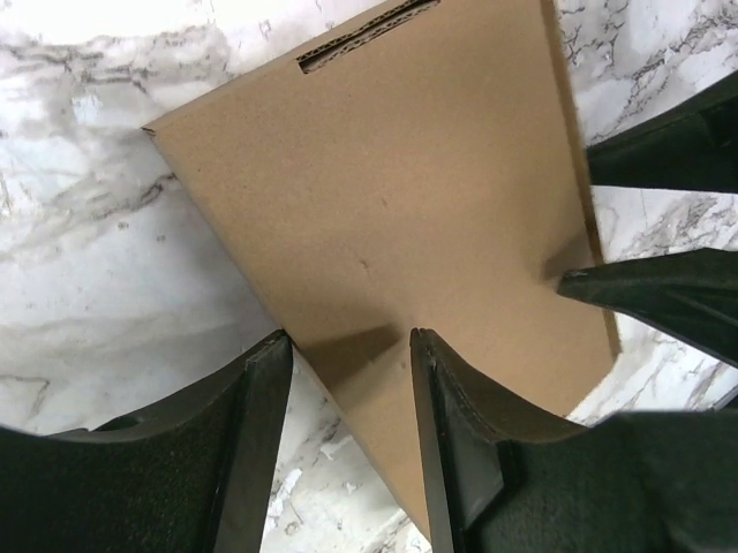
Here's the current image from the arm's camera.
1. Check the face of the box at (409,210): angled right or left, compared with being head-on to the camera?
right
